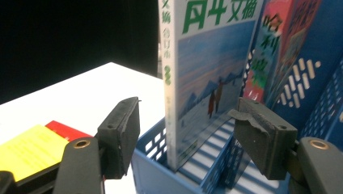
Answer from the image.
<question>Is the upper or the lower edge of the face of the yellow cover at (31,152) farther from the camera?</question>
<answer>the upper edge</answer>
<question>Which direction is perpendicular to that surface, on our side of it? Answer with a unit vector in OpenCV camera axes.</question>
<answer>(0.03, -0.83, -0.56)</answer>
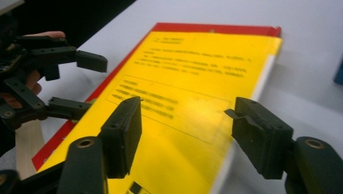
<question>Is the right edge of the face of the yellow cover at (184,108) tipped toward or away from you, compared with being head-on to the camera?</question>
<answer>toward me</answer>
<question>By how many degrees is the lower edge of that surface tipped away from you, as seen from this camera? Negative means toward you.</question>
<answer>-31</answer>
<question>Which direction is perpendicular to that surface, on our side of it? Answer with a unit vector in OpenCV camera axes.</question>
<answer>(-0.34, -0.54, -0.77)</answer>
